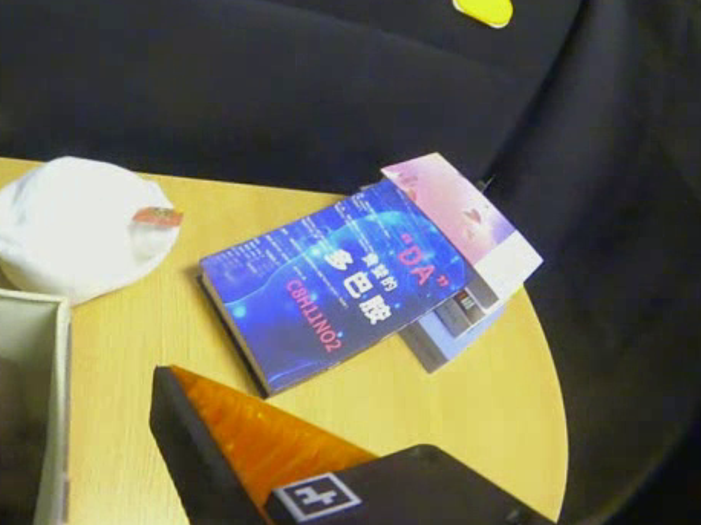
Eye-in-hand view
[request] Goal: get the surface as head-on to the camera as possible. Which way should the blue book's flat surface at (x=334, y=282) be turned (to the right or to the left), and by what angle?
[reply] Turn it to the left by 17°.
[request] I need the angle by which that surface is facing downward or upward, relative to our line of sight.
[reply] Upward by 31°.
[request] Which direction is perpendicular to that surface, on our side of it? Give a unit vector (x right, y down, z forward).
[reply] x=0.27, y=-0.54, z=-0.80
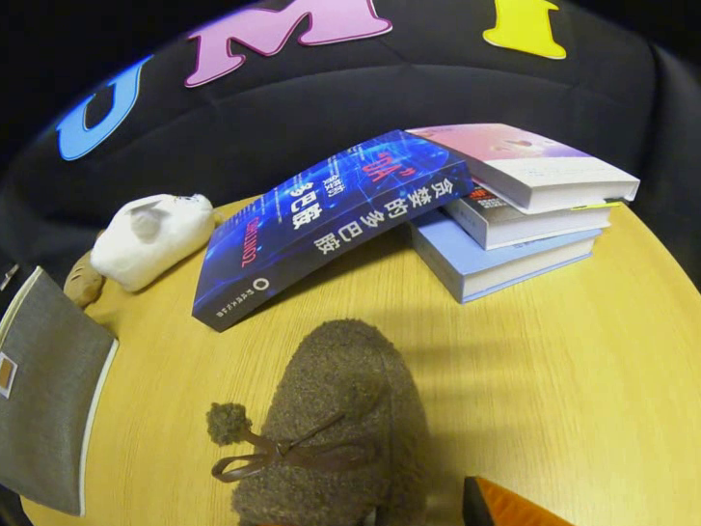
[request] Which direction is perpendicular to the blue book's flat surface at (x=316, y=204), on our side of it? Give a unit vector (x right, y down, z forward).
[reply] x=-0.47, y=-0.63, z=-0.62
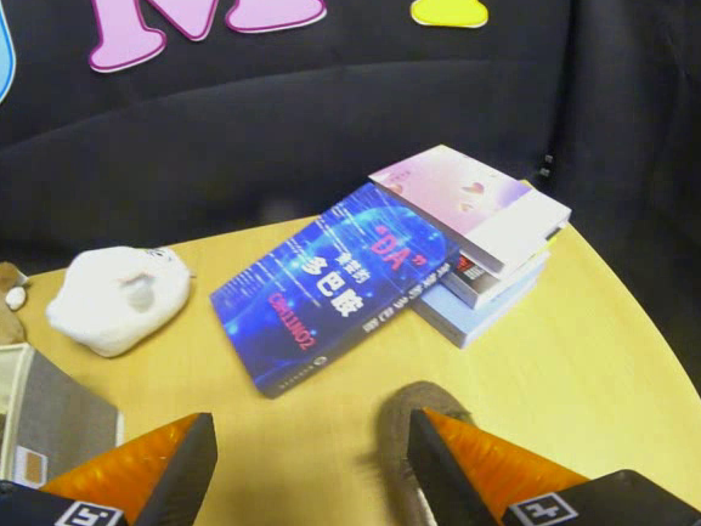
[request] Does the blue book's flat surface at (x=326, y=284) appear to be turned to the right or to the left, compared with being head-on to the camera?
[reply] To the left.
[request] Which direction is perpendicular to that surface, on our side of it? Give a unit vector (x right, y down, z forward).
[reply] x=-0.28, y=-0.56, z=-0.78
